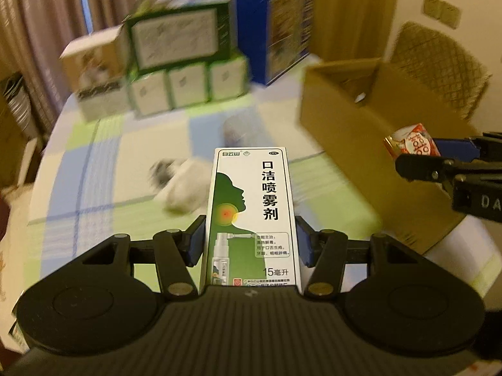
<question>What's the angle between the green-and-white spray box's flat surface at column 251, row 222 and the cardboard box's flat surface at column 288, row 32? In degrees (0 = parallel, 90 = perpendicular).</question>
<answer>90°</answer>
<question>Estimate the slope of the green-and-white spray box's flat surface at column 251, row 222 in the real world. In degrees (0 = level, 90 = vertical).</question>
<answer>3°</answer>
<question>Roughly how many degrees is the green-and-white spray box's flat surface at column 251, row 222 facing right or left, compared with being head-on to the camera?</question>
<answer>2° left</answer>
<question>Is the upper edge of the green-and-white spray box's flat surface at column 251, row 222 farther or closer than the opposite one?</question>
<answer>farther</answer>
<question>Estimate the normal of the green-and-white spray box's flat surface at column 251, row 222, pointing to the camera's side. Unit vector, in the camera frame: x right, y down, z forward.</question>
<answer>x=-0.03, y=-0.58, z=-0.82</answer>
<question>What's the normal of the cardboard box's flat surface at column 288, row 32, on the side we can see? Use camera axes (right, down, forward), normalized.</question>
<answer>x=0.84, y=0.44, z=-0.33</answer>
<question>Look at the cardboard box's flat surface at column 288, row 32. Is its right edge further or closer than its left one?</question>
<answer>further</answer>
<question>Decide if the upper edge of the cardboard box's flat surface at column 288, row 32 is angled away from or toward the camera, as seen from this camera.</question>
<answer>toward the camera</answer>
